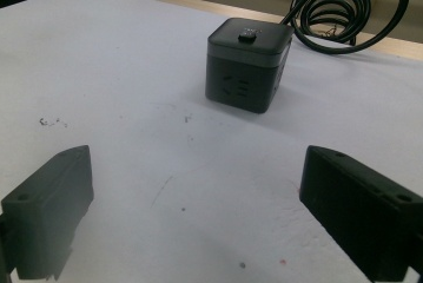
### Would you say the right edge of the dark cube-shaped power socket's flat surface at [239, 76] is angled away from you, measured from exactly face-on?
No

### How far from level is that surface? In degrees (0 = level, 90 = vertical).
89 degrees

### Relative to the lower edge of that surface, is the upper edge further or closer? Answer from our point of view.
Closer

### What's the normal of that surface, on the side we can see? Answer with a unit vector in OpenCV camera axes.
(-0.38, 0.63, -0.67)

